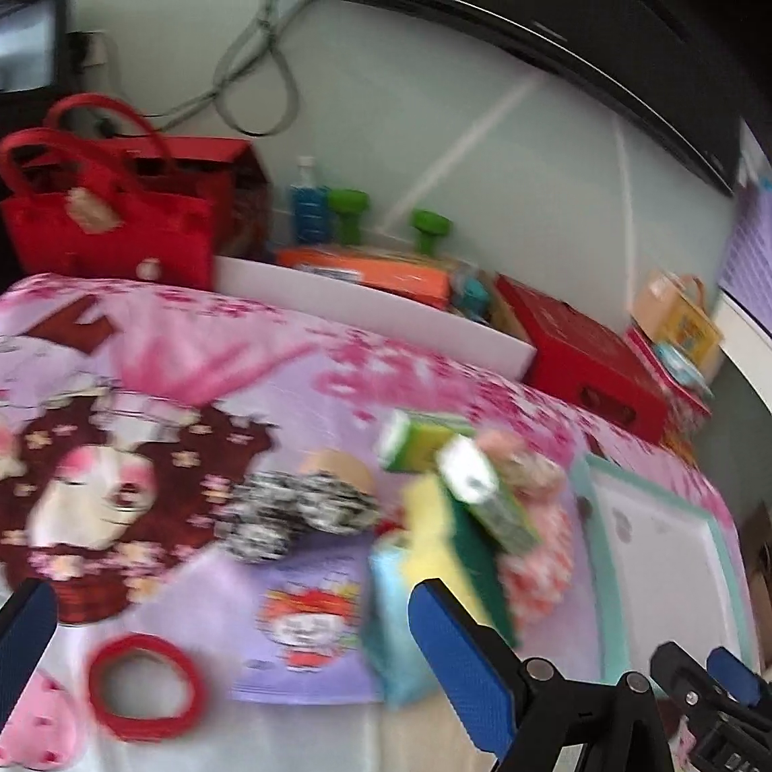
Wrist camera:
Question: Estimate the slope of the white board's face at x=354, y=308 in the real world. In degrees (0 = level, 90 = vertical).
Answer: 77 degrees

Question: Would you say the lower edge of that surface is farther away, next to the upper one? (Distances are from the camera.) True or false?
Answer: True

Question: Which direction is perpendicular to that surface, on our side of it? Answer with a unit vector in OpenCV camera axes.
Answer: (0.05, 0.37, -0.93)

